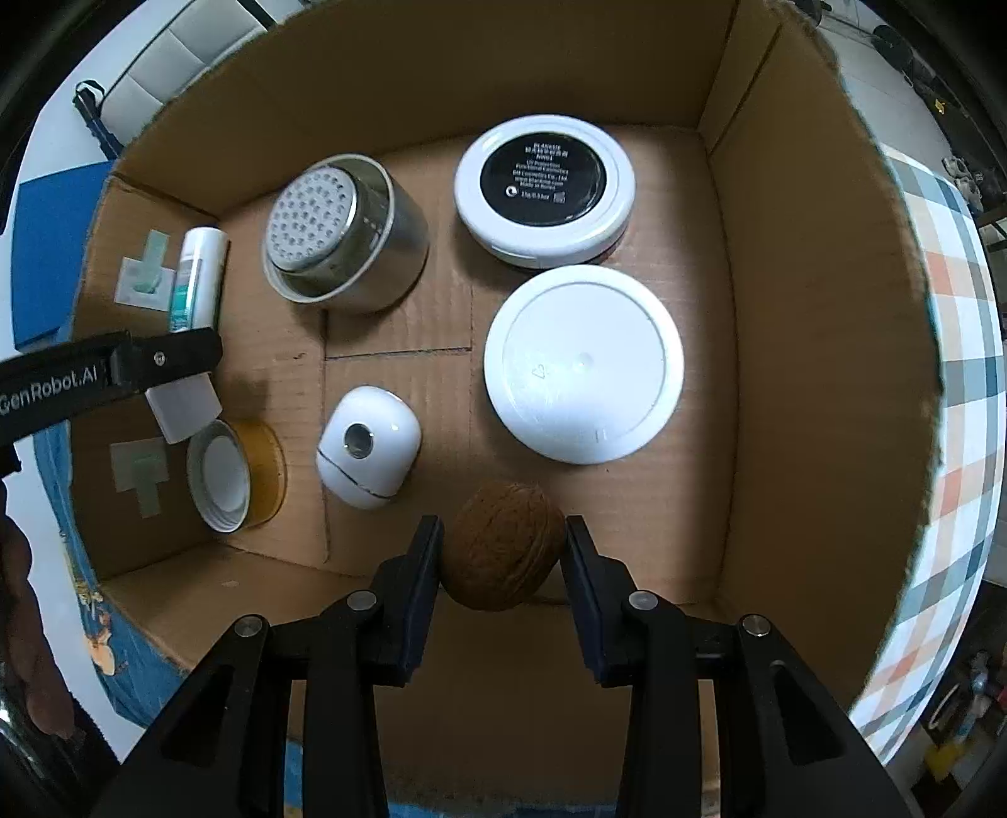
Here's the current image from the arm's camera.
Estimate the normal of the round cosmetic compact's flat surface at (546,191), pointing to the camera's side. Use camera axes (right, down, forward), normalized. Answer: (-0.18, 0.00, -0.98)
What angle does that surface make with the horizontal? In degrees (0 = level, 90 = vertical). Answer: 2 degrees.
